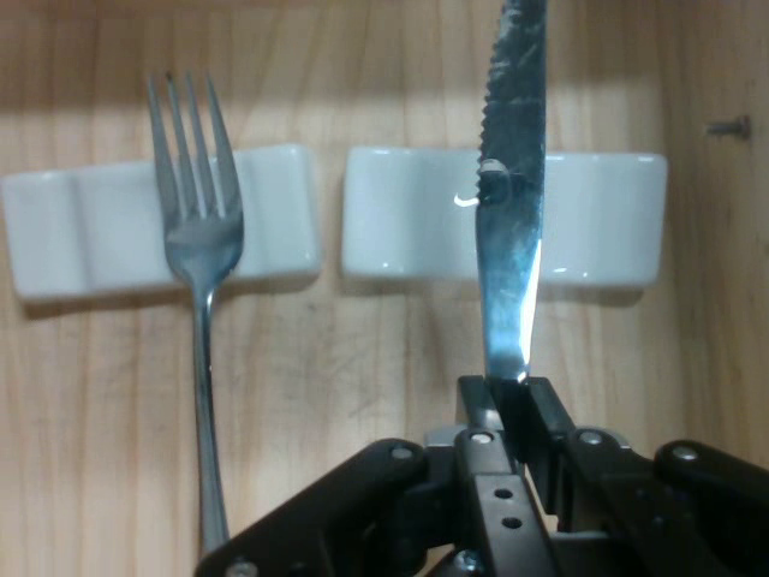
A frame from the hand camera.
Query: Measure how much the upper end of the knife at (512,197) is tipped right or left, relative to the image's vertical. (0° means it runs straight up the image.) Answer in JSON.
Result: {"direction": "right", "degrees": 2}
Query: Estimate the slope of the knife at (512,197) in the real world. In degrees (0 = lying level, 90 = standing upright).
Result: 10°
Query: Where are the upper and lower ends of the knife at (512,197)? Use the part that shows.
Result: (520,0) and (506,380)
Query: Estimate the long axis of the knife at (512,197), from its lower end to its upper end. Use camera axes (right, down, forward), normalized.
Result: x=0.02, y=-1.00, z=-0.10
